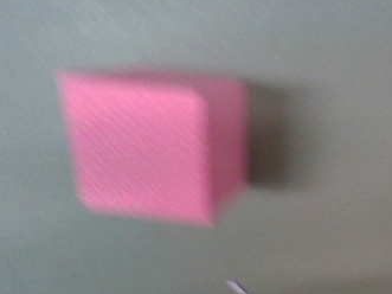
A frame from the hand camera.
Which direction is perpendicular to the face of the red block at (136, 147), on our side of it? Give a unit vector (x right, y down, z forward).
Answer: [-0.38, 0.24, -0.89]
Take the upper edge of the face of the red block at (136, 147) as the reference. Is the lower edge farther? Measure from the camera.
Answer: Yes.
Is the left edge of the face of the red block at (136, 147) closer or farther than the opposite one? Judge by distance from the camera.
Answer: Farther.
